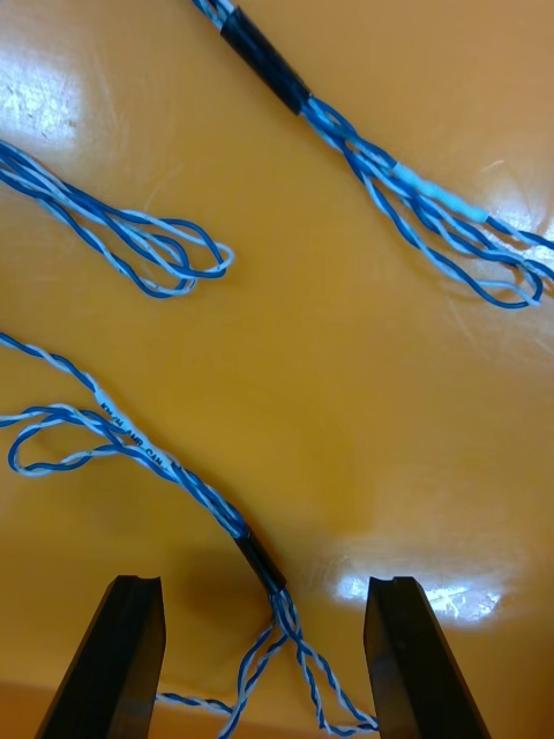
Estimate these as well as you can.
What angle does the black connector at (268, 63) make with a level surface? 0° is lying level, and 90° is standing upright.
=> 1 degree
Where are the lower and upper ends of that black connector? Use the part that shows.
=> (305, 105) and (228, 17)
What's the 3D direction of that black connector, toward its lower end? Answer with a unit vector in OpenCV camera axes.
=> x=0.70, y=0.68, z=0.21
